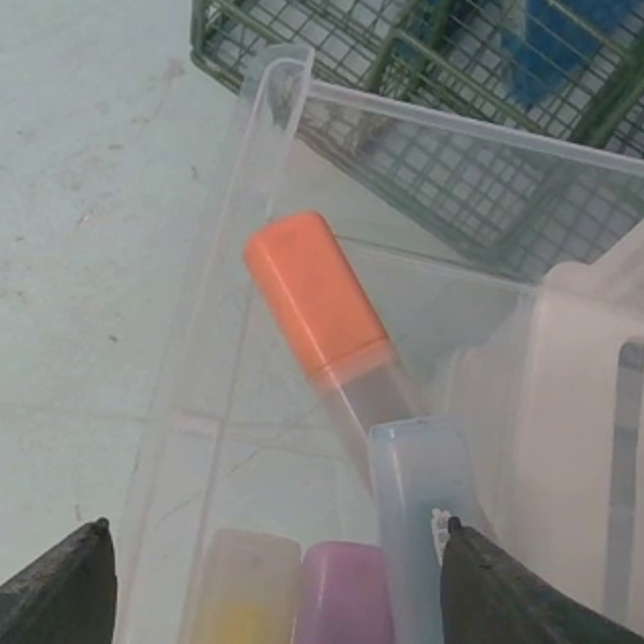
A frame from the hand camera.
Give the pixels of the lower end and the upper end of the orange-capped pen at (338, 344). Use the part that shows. (399, 466) and (275, 220)
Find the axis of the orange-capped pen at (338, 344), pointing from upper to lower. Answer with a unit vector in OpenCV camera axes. [0.44, 0.86, -0.26]
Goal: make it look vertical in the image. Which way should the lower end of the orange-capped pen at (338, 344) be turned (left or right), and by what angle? Turn it left by 27 degrees.
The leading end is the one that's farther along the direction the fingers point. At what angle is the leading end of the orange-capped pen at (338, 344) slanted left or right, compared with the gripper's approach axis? Left by 28 degrees.
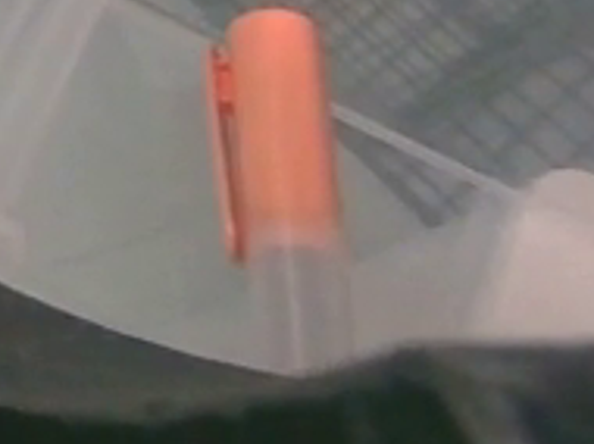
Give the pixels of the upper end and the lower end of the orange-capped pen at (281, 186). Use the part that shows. (258, 10) and (304, 370)
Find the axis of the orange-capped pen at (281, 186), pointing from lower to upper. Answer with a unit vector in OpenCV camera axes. [-0.06, -0.93, 0.36]
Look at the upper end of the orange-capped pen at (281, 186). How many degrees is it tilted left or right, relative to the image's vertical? Left by 7 degrees.
